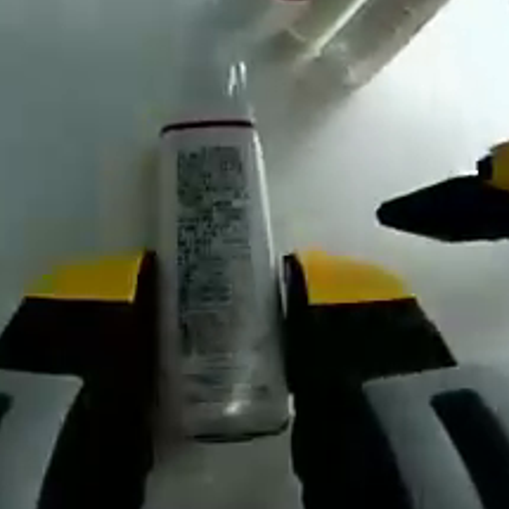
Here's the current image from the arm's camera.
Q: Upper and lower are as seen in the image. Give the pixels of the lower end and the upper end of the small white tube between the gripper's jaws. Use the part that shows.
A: <224, 439> and <209, 55>
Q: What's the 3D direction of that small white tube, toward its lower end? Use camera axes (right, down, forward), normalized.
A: [0.07, 0.97, -0.24]
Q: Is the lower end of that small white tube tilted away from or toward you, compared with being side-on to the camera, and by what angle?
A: Toward me by 17°.
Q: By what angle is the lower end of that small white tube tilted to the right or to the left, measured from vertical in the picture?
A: To the right by 2°.
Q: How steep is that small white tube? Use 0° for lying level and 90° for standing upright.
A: 9°.
